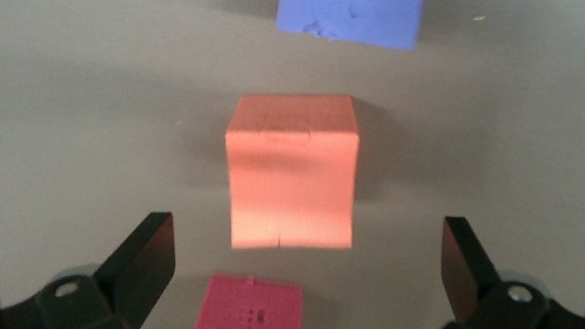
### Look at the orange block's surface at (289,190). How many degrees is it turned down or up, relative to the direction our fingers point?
Down by 10 degrees.

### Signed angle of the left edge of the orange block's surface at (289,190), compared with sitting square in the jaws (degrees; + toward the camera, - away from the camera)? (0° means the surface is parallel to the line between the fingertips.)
4

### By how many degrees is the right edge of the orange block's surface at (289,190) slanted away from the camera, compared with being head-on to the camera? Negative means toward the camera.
-2

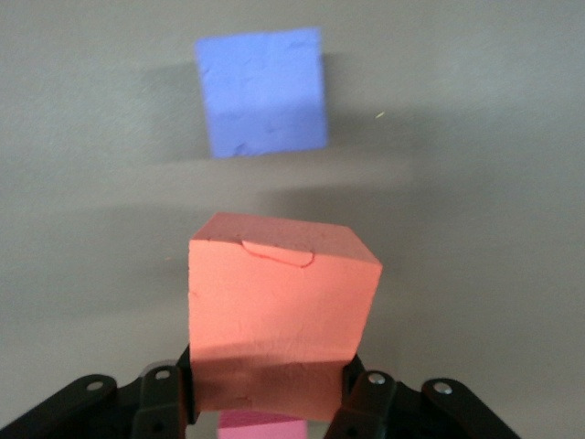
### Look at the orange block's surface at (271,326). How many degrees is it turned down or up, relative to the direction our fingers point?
Down by 16 degrees.

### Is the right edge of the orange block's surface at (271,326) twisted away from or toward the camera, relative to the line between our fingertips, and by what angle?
Away by 1 degree.

